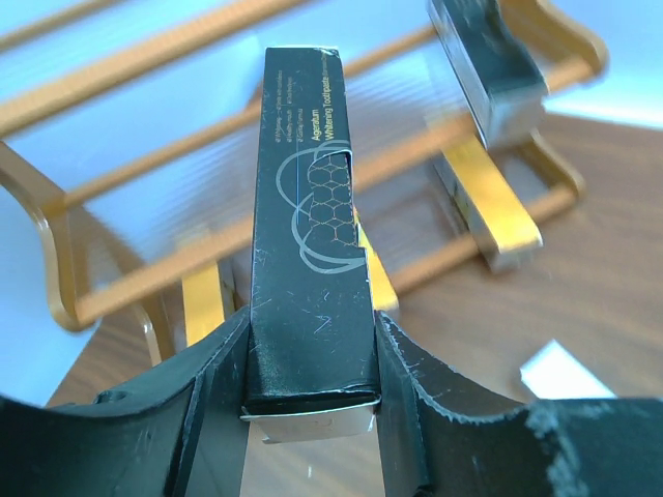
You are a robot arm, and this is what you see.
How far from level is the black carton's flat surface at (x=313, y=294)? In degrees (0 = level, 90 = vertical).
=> 10 degrees
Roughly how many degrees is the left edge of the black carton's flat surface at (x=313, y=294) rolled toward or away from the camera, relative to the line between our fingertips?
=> away from the camera by 2 degrees
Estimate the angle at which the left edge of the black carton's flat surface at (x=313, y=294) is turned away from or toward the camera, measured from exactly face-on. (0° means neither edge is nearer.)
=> away from the camera by 4 degrees
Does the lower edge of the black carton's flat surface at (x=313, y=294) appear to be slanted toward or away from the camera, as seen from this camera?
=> toward the camera
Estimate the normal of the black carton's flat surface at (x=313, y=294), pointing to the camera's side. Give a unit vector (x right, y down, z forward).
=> [-0.03, -0.56, -0.83]
